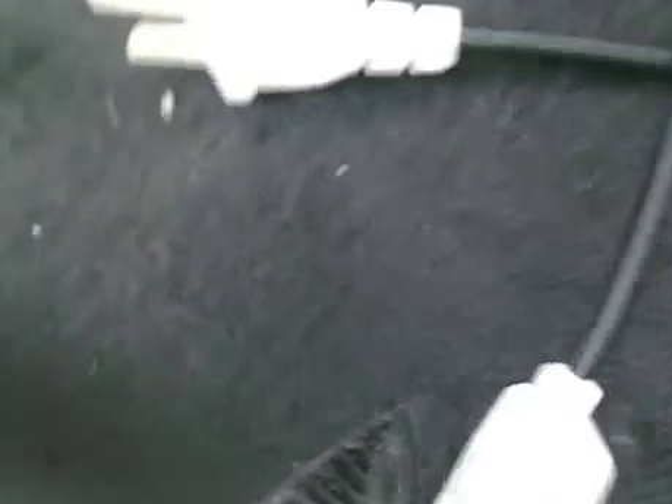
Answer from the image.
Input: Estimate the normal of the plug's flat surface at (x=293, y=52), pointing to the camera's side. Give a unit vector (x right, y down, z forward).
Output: [-0.22, 0.15, -0.96]
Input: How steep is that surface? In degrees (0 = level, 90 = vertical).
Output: 1°
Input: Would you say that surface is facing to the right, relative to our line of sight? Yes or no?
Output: No
